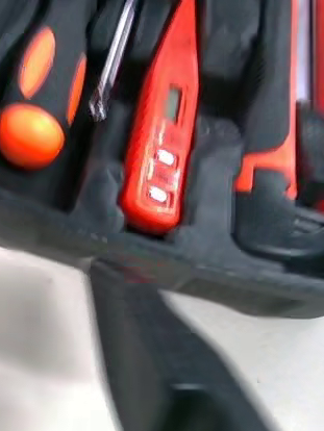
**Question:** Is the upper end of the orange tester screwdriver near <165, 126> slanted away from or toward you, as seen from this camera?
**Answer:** Away.

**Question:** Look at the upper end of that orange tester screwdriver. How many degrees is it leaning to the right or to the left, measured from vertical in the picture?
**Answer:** 10 degrees right.

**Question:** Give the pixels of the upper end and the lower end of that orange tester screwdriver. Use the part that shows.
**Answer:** <187, 0> and <145, 233>

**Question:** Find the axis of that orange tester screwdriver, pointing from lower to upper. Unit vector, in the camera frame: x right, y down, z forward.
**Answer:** (0.11, -0.81, 0.58)

